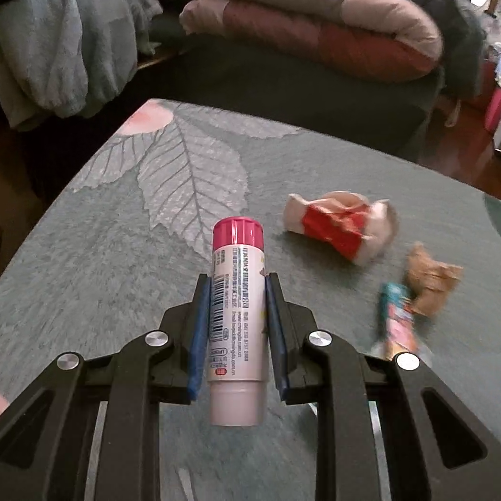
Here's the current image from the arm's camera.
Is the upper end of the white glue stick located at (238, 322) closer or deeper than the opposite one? Deeper
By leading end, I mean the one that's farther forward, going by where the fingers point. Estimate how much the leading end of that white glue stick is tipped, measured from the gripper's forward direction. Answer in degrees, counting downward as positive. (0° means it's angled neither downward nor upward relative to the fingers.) -41
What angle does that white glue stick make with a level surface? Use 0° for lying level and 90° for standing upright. 8°
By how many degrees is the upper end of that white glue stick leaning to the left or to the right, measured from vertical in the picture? 0°
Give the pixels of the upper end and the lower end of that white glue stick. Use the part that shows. (238, 217) and (238, 426)
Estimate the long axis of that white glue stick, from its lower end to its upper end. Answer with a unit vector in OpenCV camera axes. [-0.02, -0.90, 0.42]
